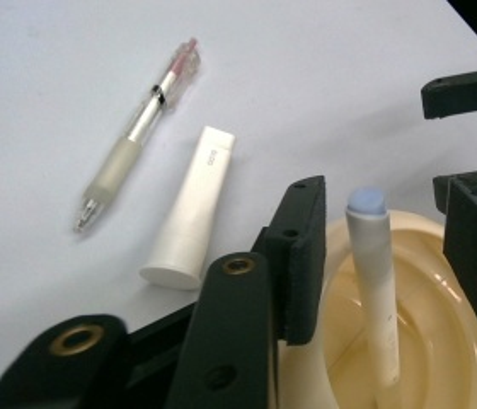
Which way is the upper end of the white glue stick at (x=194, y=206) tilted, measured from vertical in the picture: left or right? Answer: right
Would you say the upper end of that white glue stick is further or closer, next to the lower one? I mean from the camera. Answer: further
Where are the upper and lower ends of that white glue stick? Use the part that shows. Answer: (x=219, y=130) and (x=169, y=287)
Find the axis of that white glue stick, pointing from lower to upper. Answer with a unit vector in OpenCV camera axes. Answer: x=0.20, y=-0.84, z=0.50
